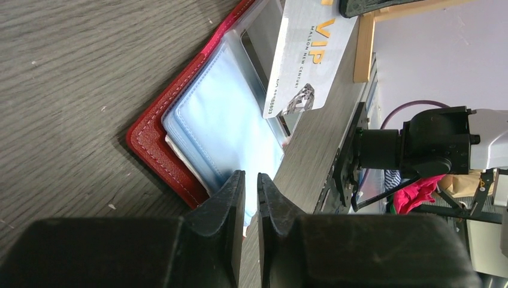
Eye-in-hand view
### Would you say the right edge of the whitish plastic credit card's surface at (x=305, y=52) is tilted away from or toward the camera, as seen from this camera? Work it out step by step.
Normal (right, down, forward): x=0.51, y=0.62, z=-0.60
Result: away

